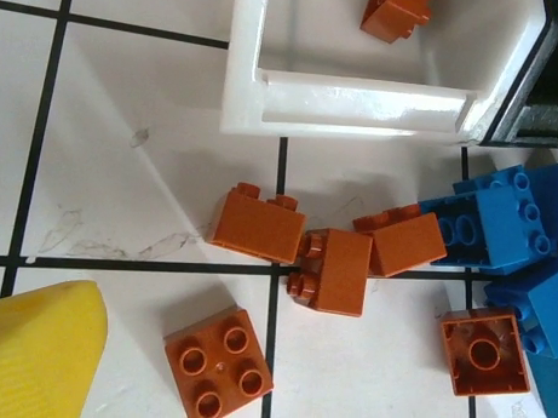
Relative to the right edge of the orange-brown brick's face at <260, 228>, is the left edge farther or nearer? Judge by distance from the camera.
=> Nearer
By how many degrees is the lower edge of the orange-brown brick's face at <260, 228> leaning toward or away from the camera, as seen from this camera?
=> 4 degrees toward
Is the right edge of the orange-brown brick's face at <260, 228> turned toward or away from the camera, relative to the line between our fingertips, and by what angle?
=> 20 degrees away
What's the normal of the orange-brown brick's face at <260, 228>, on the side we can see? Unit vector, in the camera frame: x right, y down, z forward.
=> x=0.24, y=-0.11, z=-0.96
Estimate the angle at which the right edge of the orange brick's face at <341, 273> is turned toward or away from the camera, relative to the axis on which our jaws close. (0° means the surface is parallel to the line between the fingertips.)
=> 18 degrees away
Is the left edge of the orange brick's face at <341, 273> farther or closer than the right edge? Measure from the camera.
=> Closer
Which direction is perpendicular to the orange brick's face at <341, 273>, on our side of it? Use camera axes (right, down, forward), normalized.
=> x=0.20, y=-0.08, z=-0.98
